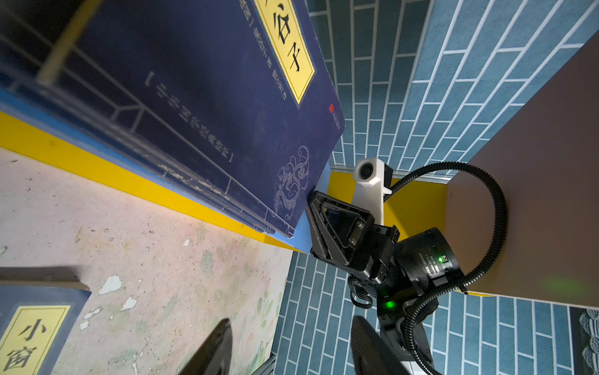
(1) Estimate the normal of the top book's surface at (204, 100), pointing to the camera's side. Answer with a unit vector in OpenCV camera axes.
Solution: (0.85, 0.19, -0.49)
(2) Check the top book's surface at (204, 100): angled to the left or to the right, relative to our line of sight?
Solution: right
